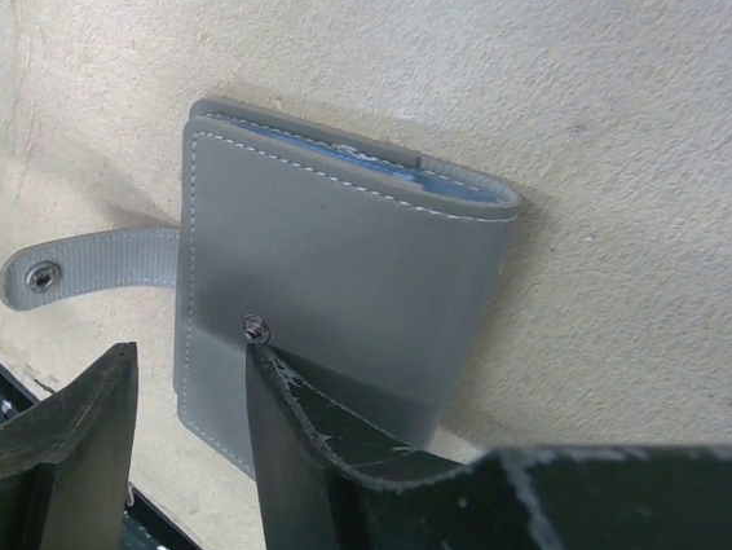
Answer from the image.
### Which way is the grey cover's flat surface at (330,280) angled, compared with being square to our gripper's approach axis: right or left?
left

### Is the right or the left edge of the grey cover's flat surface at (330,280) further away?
left

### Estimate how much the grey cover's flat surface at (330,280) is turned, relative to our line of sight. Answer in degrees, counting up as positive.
-26

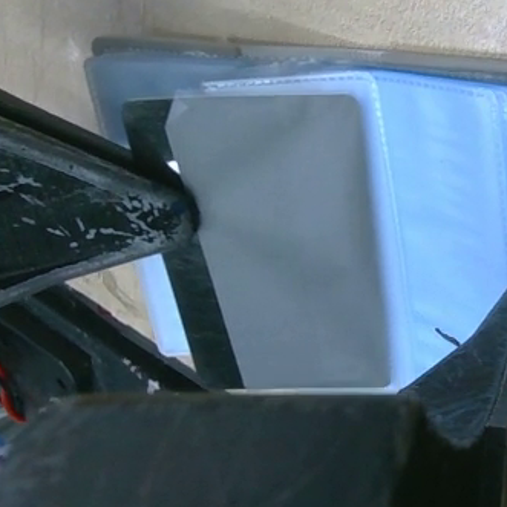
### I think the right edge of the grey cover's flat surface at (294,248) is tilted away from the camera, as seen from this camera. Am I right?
nope

